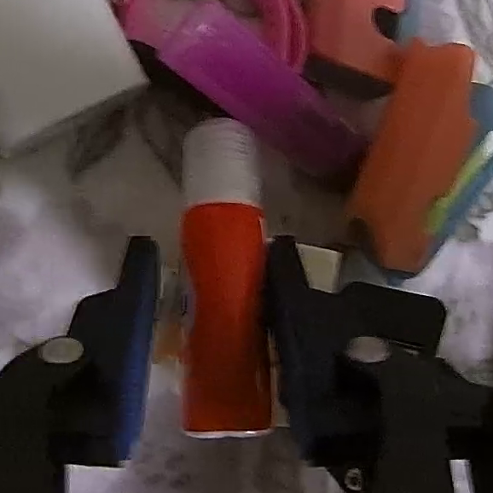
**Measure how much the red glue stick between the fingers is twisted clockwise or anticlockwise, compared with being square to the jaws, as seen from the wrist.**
anticlockwise by 3 deg

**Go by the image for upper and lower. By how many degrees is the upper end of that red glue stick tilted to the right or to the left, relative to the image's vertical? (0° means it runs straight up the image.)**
to the left by 3 deg

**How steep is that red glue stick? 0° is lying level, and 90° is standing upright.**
19 deg

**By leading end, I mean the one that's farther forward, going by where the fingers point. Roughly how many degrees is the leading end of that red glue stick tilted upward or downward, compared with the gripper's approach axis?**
upward by 46 deg

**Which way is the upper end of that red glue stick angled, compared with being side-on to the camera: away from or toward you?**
away from me

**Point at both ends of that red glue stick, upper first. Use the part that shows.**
(217, 119) and (232, 435)

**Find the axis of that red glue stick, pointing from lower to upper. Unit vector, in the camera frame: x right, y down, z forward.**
x=-0.06, y=-0.97, z=0.24

